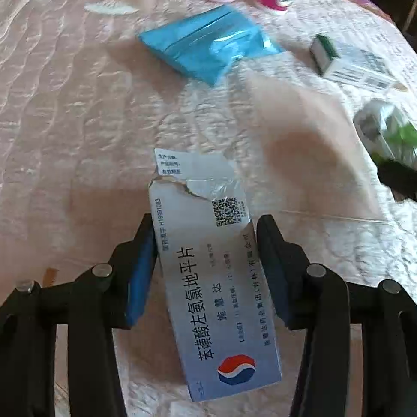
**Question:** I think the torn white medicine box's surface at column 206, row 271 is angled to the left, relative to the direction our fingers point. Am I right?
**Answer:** Nope

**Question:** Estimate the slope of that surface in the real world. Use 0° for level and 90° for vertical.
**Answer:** 8 deg

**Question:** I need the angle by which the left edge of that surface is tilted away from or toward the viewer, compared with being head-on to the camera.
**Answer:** Toward by 12 deg

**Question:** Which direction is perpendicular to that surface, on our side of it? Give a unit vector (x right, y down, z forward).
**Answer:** (0.21, -0.21, -0.96)

